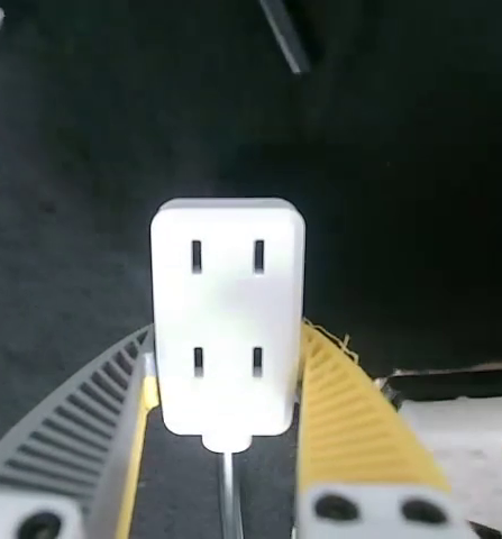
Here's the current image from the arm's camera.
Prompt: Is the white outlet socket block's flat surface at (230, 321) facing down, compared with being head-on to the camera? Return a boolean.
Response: True

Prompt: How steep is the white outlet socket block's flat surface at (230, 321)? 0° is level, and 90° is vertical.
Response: 6°

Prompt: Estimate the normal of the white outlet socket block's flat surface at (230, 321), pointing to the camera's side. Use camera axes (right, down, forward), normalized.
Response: (0.03, 0.31, -0.95)

